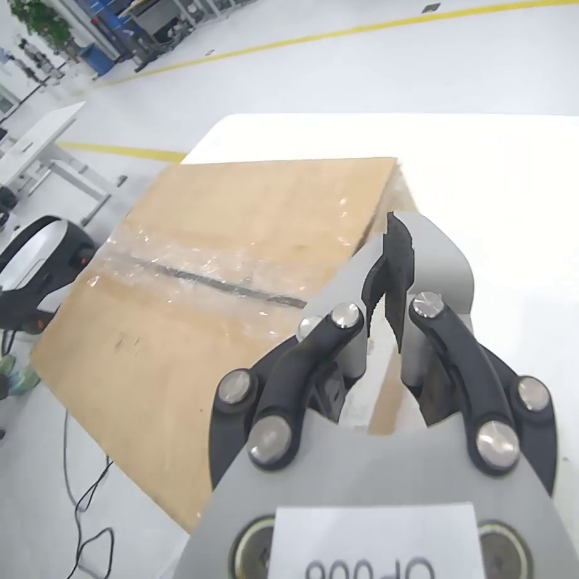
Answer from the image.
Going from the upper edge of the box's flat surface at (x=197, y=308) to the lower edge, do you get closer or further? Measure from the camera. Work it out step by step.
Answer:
Normal (right, down, forward): x=-0.59, y=-0.36, z=-0.72
Result: Closer
